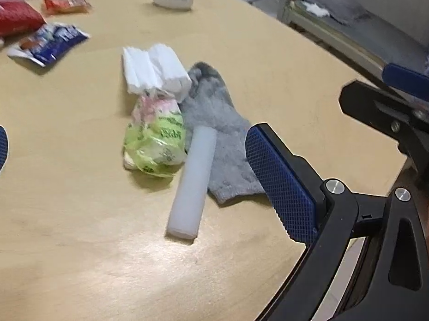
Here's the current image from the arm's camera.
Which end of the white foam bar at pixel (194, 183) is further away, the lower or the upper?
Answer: The upper end
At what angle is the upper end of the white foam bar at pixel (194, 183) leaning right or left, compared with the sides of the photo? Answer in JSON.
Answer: {"direction": "right", "degrees": 13}
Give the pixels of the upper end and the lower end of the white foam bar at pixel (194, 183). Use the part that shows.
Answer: (206, 126) and (180, 238)
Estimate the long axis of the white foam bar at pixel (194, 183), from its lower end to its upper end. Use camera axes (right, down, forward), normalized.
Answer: (0.11, -0.78, 0.61)
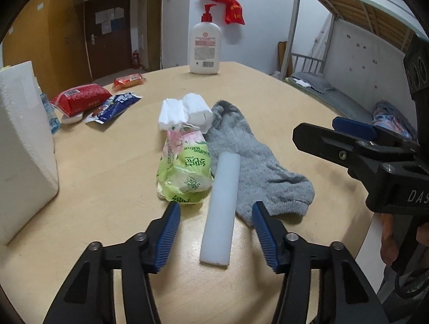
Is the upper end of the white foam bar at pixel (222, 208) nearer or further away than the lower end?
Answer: Further away
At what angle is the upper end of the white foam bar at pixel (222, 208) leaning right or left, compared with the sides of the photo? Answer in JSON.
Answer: {"direction": "right", "degrees": 9}
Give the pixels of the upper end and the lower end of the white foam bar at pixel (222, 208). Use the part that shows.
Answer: (230, 152) and (212, 264)
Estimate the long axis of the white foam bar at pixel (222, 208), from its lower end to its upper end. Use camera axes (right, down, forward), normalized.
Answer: (0.17, -0.75, 0.64)
